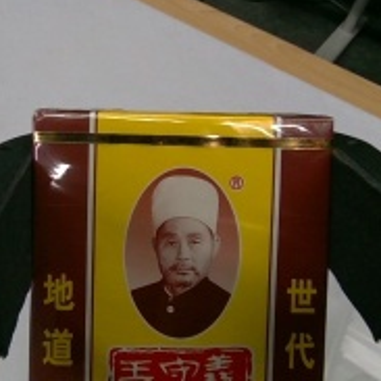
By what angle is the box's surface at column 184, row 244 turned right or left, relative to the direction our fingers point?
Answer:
1 degree right
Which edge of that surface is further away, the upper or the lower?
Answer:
lower
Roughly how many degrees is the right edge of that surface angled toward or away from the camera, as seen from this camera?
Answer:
7 degrees away
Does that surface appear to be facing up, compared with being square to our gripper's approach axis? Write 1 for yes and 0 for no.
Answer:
1
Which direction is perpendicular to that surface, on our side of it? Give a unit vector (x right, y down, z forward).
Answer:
(0.13, 0.15, -0.98)
